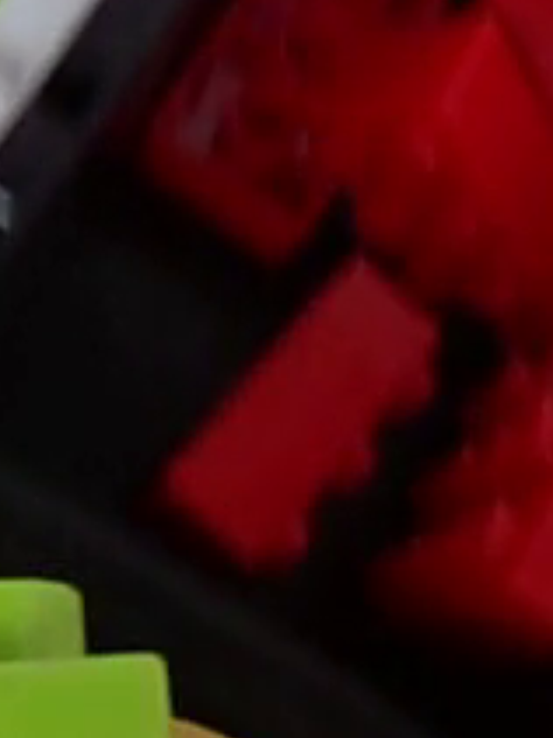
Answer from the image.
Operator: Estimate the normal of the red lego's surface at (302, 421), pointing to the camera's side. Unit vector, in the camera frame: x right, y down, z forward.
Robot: [0.28, -0.15, -0.95]
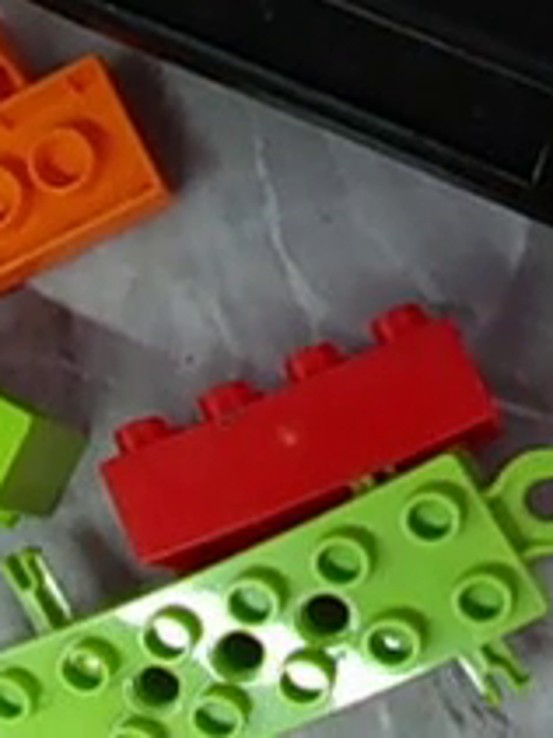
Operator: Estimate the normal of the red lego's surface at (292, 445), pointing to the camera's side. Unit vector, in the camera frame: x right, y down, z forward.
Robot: [-0.17, -0.16, -0.97]
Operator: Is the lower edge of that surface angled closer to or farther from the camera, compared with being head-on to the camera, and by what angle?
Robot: 6° closer
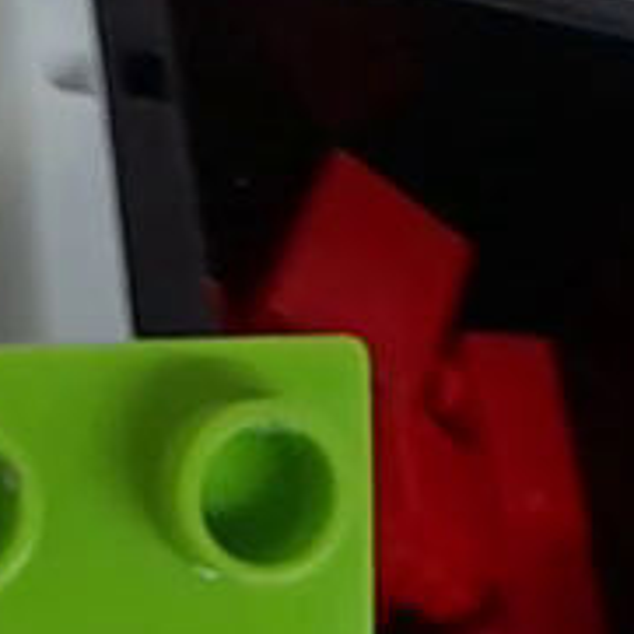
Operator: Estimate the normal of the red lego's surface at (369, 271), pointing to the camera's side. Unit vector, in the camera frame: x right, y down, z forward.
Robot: [0.51, -0.37, -0.78]
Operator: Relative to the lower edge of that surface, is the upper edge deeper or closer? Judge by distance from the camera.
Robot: deeper
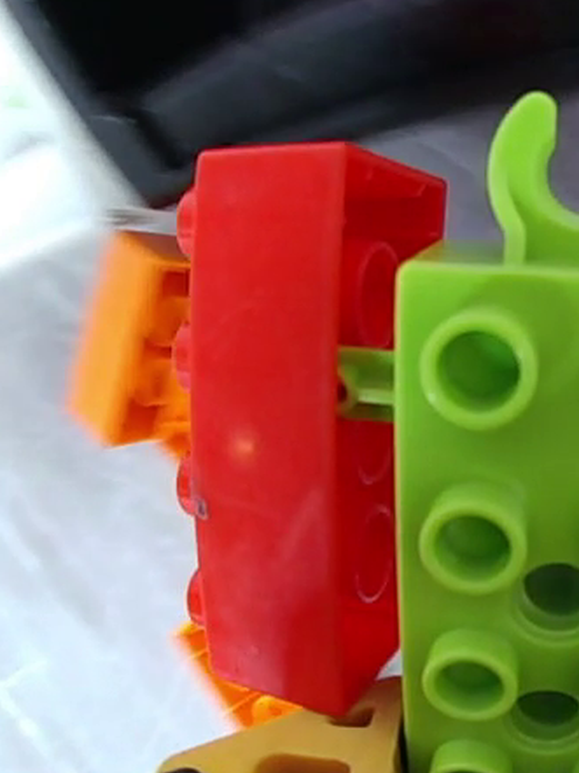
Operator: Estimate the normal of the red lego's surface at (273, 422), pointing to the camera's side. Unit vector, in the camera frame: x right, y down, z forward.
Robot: [-0.45, 0.13, -0.88]
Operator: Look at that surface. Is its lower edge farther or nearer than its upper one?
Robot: farther
